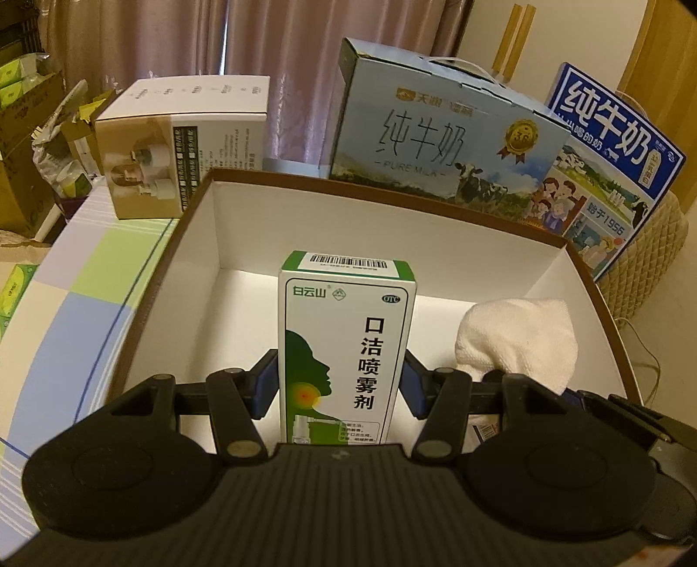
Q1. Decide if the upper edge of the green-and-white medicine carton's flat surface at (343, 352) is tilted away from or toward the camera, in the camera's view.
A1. Toward

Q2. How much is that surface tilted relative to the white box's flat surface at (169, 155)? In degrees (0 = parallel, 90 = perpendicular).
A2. 39 deg

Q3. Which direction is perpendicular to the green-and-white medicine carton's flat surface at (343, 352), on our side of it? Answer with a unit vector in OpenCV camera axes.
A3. [0.00, 0.26, -0.97]

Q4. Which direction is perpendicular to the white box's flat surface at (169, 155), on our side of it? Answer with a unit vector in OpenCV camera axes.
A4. [0.17, 0.79, -0.59]

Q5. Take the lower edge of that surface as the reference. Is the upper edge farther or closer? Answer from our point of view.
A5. Closer

